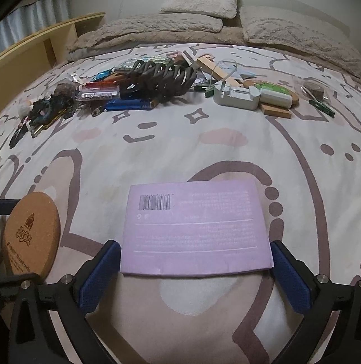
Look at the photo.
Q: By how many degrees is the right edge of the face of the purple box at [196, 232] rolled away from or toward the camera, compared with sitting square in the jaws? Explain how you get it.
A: Normal (right, down, forward): (-0.12, -0.59, -0.80)
Line between the fingertips: (1.00, 0.00, -0.08)
Result: 3 degrees toward the camera
